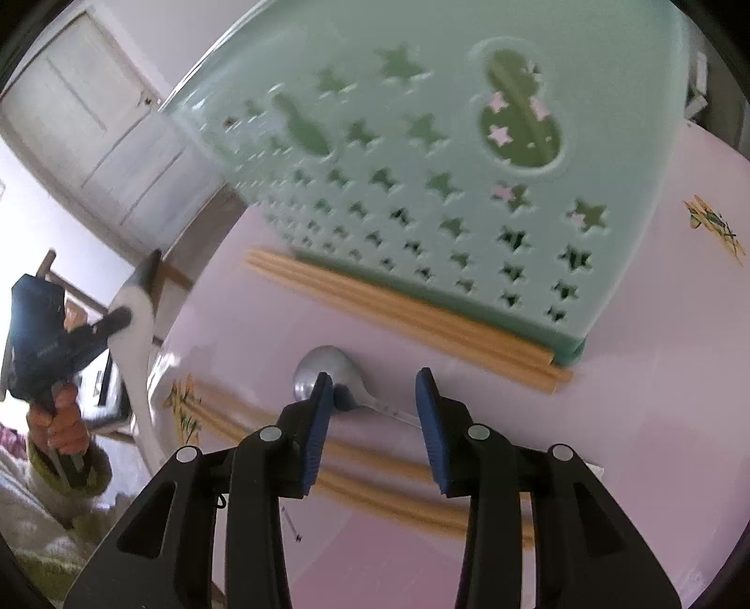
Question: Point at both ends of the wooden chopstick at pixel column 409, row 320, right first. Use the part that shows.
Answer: column 567, row 386 and column 249, row 254

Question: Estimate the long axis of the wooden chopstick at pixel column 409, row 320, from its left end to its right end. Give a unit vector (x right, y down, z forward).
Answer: x=0.79, y=0.32, z=-0.52

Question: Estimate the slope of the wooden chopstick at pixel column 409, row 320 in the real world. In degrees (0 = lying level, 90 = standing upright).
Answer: 1 degree.

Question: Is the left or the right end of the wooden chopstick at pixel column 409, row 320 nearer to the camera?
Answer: The right end.

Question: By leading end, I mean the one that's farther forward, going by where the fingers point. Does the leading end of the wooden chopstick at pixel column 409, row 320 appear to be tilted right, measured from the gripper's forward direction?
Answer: No.

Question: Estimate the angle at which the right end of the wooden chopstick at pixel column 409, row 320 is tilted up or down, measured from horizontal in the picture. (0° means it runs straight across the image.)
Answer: Down by 23 degrees.

